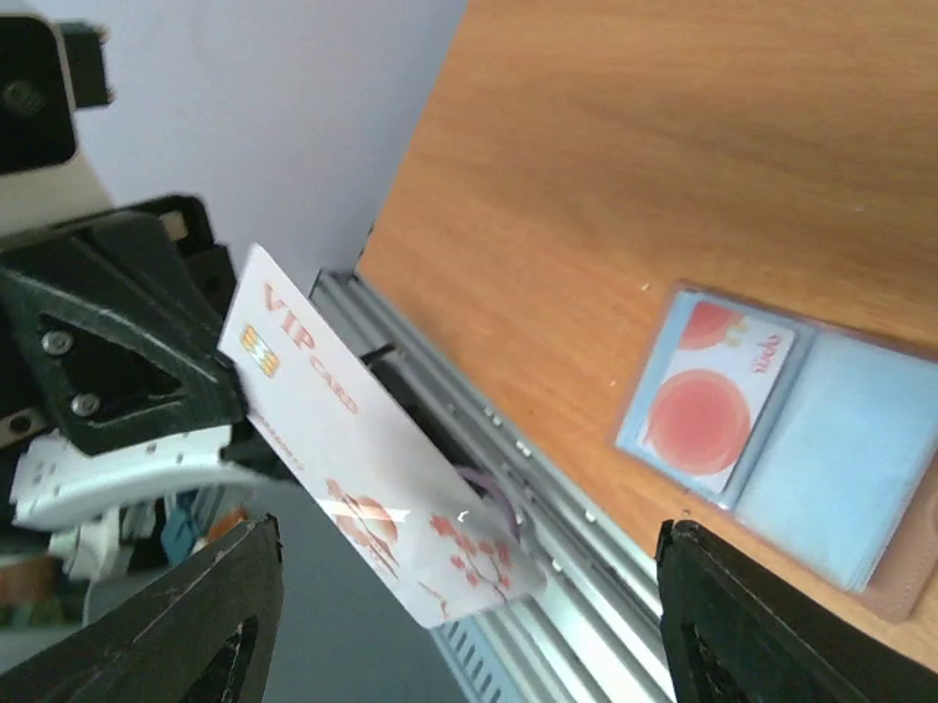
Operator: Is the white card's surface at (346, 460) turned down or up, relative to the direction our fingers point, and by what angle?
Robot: down by 4 deg
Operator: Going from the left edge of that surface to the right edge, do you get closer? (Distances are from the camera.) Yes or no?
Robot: yes
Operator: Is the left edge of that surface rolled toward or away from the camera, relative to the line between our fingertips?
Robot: away
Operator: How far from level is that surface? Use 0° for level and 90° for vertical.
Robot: 38 deg
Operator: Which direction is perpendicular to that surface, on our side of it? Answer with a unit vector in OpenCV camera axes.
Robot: [-0.55, 0.42, -0.73]
